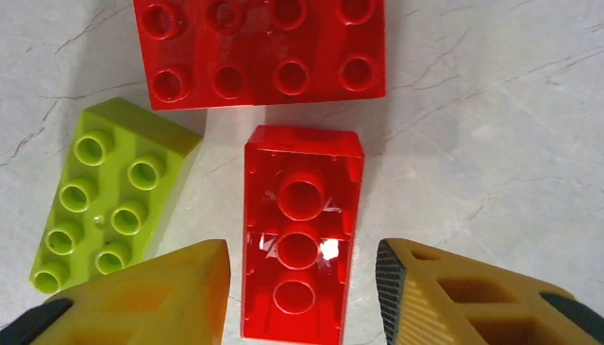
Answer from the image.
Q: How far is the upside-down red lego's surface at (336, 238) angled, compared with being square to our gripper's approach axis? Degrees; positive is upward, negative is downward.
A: 11
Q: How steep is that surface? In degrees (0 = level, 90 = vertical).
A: 1°
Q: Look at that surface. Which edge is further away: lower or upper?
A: lower
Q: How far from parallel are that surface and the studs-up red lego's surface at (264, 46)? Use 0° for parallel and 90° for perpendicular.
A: 1°
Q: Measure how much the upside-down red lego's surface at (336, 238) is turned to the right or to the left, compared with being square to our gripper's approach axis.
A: 3° left
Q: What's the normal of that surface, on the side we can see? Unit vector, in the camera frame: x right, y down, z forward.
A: x=-0.04, y=0.40, z=-0.91
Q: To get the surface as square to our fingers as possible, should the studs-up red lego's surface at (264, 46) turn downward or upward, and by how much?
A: turn it 12° down
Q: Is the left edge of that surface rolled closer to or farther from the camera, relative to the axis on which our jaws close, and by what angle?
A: 4° farther
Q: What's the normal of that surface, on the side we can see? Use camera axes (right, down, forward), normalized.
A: x=-0.06, y=0.39, z=-0.92
